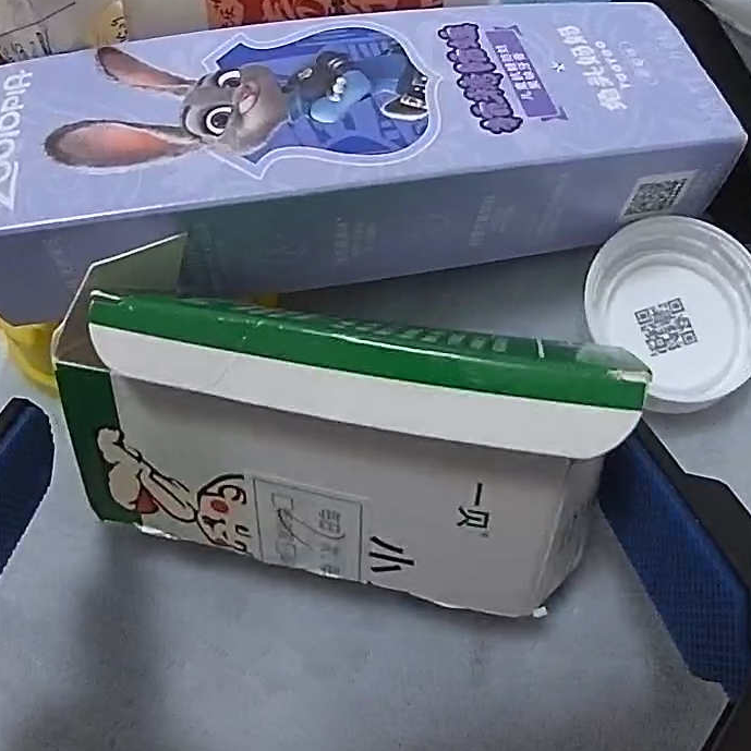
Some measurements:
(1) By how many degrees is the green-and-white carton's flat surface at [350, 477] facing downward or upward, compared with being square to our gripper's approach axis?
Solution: 8 degrees down
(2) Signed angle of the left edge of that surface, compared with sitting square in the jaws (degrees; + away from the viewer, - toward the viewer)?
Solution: 15
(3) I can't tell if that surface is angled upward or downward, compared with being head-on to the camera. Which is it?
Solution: down
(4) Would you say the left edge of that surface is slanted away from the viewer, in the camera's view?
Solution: yep
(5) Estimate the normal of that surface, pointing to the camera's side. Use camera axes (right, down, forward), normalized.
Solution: [-0.20, 0.56, -0.80]
